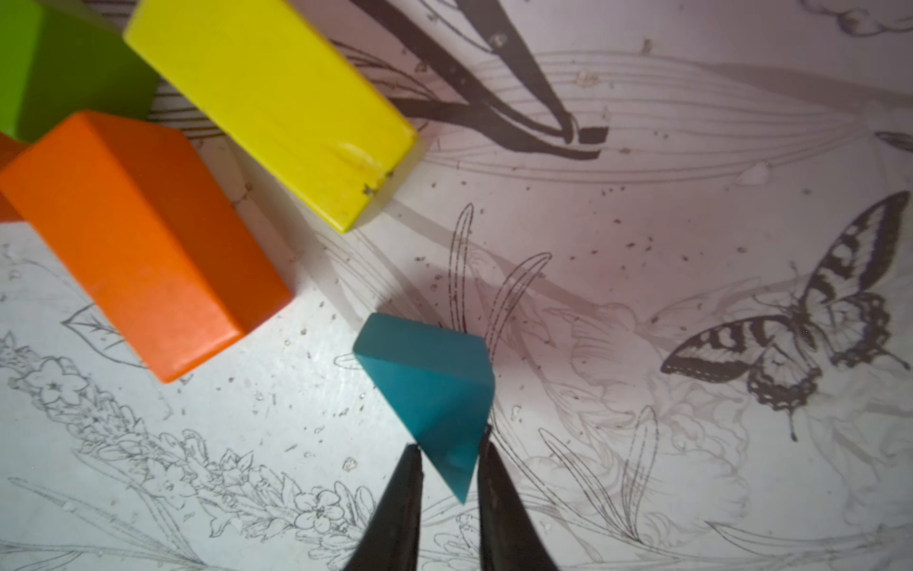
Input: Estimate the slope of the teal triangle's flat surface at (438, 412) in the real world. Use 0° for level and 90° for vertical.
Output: 1 degree.
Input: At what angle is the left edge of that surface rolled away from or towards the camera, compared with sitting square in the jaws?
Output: Towards by 1 degree.
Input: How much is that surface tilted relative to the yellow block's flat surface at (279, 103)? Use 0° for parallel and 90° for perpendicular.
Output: 1 degree.
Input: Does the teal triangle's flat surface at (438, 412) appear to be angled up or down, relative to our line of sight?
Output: Down.
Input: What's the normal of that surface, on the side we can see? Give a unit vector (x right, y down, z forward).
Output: x=0.03, y=0.26, z=-0.96
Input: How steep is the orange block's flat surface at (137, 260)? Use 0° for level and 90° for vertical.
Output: 2 degrees.
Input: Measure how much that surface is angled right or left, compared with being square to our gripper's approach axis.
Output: Right by 1 degree.
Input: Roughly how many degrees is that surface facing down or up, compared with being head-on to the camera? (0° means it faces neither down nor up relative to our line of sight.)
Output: Down by 15 degrees.
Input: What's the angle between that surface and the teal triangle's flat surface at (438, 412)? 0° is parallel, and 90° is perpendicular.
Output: 1 degree.
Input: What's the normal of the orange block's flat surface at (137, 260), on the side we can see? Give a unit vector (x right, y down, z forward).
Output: x=0.04, y=0.24, z=-0.97
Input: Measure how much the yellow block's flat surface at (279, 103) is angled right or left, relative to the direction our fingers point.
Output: 0 degrees.
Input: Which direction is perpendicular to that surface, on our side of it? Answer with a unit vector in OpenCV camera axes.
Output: x=0.02, y=0.24, z=-0.97
